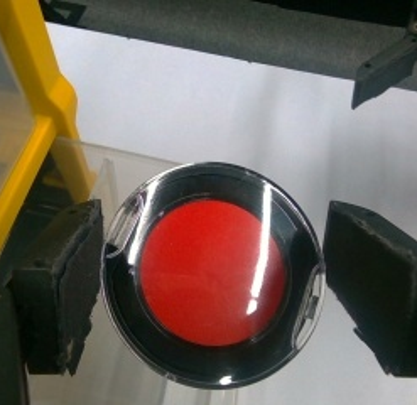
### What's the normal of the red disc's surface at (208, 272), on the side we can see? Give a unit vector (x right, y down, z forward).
x=0.14, y=-0.34, z=-0.93

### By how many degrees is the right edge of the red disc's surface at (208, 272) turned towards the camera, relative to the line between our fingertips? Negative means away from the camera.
-4

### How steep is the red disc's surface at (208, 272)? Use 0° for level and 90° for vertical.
8 degrees

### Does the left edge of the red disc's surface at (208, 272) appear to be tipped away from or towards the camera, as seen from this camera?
towards

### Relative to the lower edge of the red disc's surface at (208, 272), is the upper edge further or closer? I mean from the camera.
further

